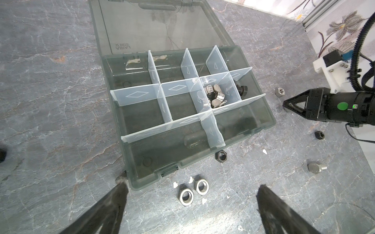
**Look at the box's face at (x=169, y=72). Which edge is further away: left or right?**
The right edge

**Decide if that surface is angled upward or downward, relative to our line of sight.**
Upward

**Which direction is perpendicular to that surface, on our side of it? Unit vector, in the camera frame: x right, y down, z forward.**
(0.29, -0.30, -0.91)

